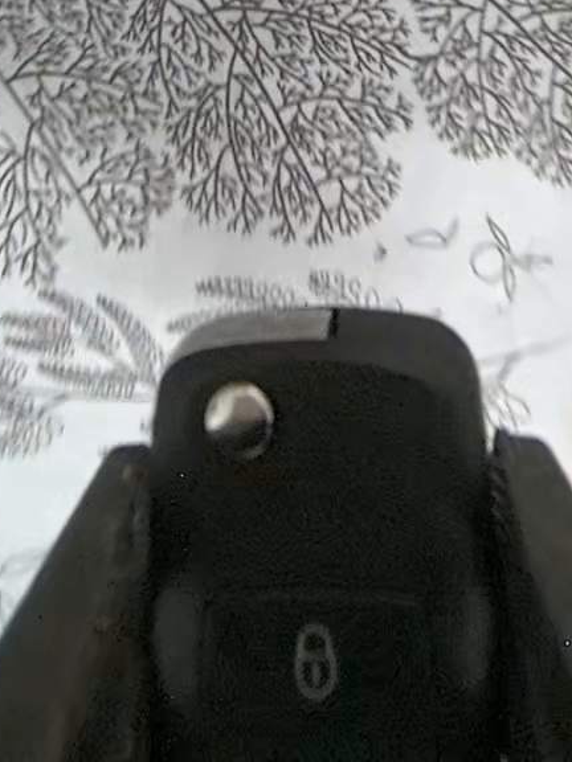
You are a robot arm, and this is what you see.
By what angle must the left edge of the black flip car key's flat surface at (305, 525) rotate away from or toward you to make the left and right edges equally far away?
turn it toward me by 5°

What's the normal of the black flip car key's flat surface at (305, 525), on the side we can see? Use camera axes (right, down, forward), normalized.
[-0.11, -0.16, -0.98]

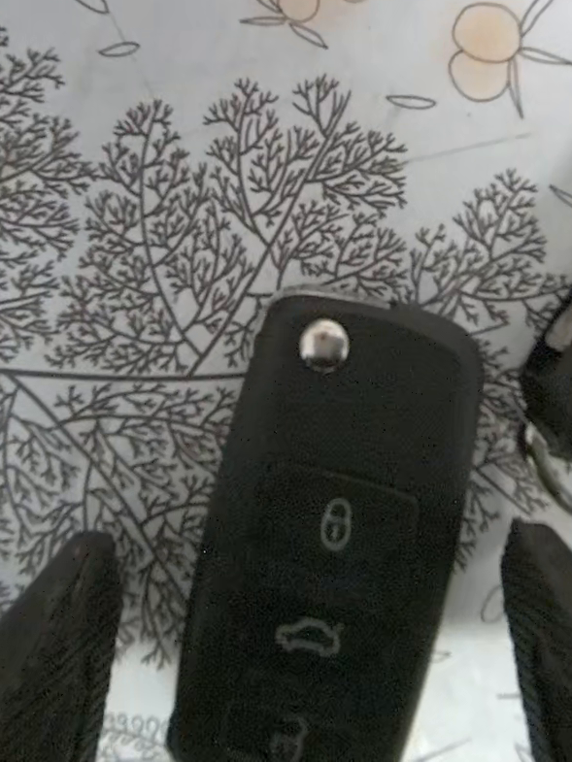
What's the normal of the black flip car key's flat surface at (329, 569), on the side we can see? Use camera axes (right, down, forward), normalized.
[0.05, 0.22, -0.97]

